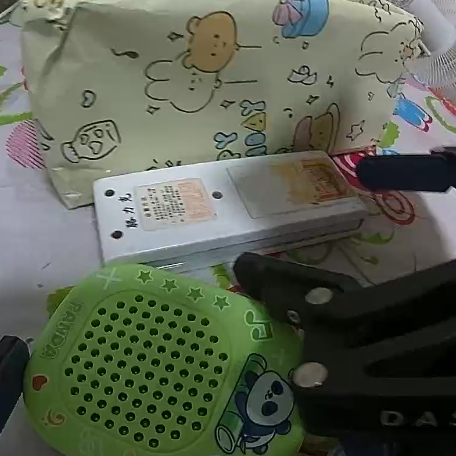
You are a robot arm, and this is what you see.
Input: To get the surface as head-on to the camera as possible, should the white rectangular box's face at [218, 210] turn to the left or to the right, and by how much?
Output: turn it 11° left
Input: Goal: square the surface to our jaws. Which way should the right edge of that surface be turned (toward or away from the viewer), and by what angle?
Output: turn it 1° toward the viewer
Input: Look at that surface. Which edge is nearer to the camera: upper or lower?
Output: lower
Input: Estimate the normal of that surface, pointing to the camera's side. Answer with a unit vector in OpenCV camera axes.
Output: (0.17, -0.58, -0.80)
